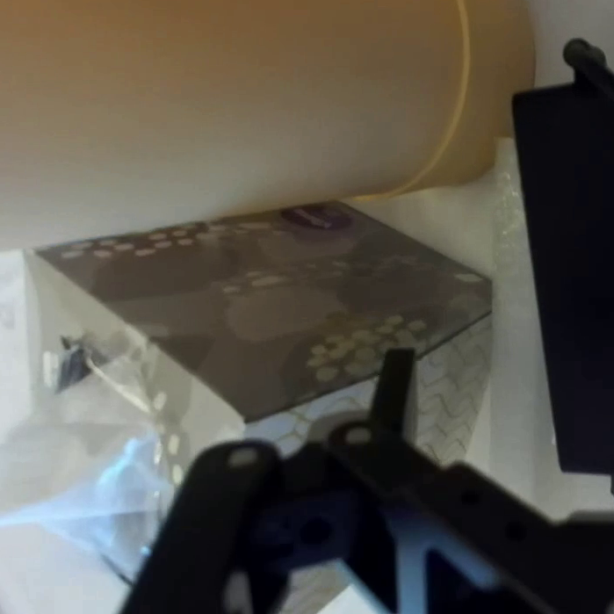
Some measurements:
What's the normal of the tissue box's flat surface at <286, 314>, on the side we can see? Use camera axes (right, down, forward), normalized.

(0.11, -0.85, -0.52)

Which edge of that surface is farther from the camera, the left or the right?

right

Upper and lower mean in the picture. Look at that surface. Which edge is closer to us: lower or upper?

lower

